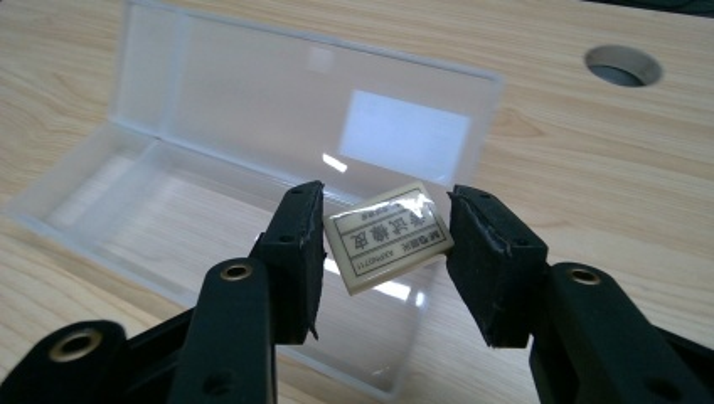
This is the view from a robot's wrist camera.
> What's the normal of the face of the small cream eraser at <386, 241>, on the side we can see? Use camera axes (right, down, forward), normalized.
x=0.06, y=-0.42, z=-0.91
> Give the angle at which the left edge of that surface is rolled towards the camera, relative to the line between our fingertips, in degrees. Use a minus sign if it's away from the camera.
3
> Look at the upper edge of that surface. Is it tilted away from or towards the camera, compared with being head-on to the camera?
away
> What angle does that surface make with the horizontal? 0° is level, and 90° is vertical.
12°
